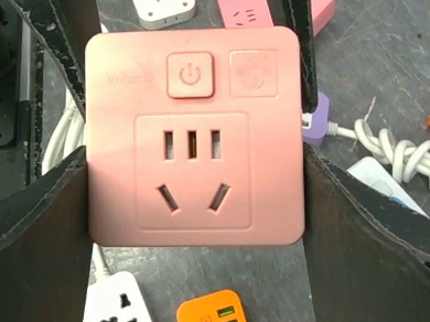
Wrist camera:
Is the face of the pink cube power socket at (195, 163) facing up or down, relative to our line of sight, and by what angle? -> down by 3 degrees
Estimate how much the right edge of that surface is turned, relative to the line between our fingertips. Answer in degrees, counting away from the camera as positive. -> -2
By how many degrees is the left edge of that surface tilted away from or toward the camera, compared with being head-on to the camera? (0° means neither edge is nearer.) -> away by 4 degrees
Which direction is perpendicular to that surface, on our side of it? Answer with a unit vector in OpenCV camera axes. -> (-0.02, 0.05, -1.00)
